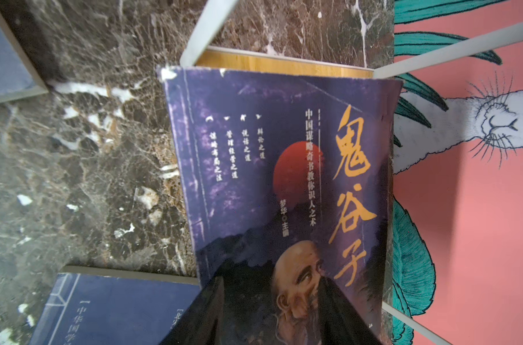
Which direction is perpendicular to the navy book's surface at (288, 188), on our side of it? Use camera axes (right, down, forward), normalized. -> [0.46, 0.11, -0.88]
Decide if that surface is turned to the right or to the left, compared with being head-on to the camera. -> to the right
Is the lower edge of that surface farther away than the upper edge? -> yep
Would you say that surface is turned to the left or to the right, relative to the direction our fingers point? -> to the right
